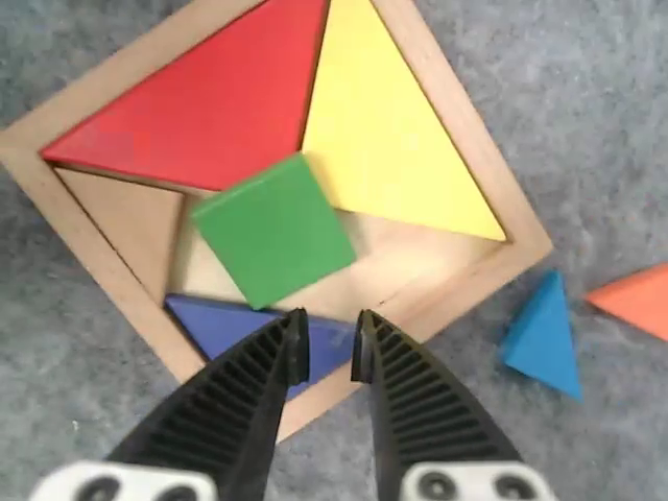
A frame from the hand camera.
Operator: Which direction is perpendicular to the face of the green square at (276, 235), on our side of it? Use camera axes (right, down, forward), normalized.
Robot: [0.02, 0.30, -0.95]
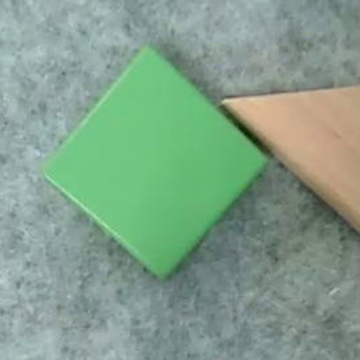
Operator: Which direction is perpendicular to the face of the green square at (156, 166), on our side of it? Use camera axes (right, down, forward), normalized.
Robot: [0.07, -0.06, -1.00]
